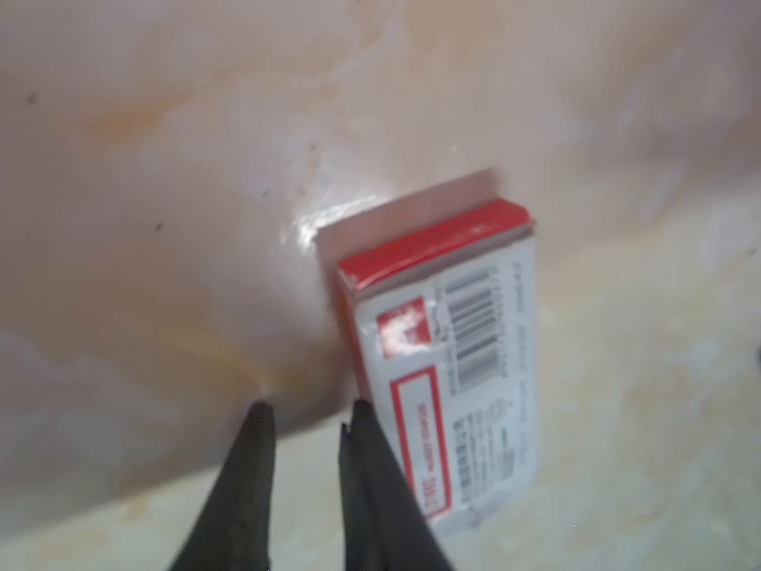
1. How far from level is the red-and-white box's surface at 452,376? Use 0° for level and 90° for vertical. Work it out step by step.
Normal (right, down, forward): x=0.42, y=0.47, z=-0.78
Up: x=0.40, y=0.50, z=-0.76
Result: 2°
